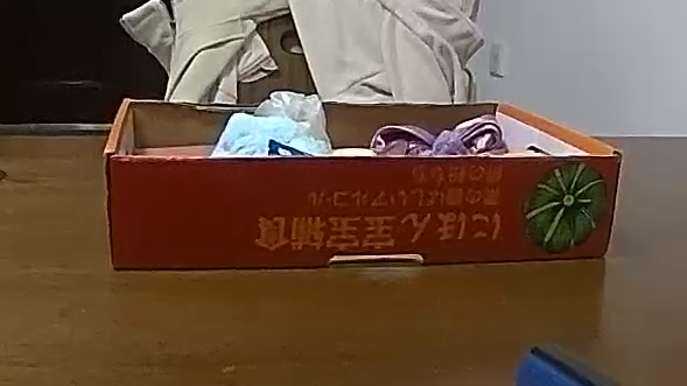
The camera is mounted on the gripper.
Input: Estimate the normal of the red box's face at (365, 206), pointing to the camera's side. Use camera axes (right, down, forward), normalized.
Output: (0.19, 0.29, -0.94)
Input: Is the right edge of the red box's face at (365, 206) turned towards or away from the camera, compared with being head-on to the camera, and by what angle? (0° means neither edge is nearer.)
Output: away by 13°
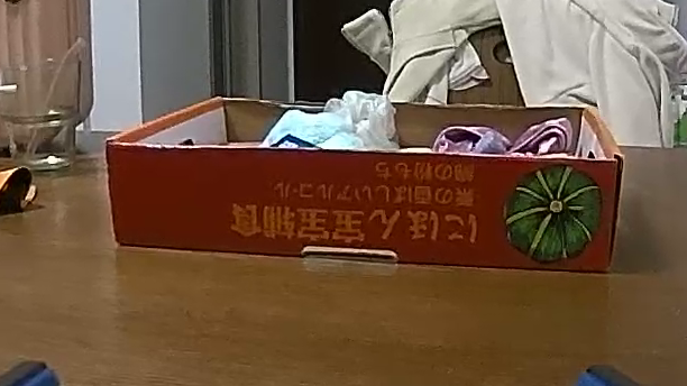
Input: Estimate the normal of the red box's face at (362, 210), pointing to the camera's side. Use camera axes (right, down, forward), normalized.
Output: (-0.19, 0.28, -0.94)
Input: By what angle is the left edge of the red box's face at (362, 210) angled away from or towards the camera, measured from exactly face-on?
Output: away by 10°
